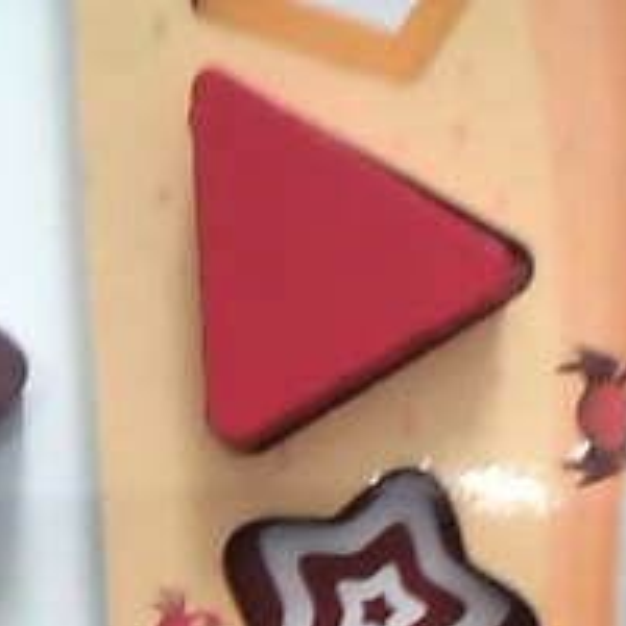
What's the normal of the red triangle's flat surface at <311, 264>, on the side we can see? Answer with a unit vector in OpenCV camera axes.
(-0.11, -0.15, -0.98)
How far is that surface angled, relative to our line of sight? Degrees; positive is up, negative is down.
11
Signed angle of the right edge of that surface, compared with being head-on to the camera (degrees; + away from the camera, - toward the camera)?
-7
